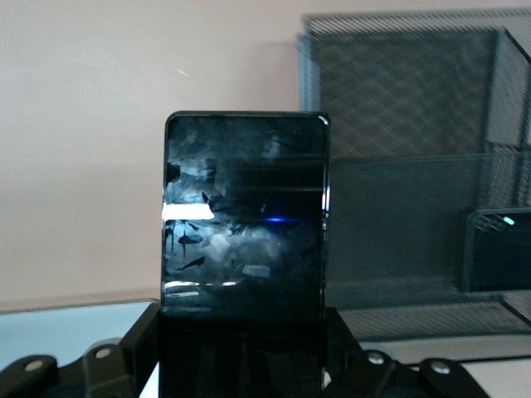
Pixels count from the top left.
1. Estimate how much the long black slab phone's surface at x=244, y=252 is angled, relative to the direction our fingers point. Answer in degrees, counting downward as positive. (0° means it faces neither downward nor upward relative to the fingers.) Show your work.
Normal (right, down, forward): (-0.06, -0.01, -1.00)
Fingers: (0.00, -0.11, 0.99)
Result: -7
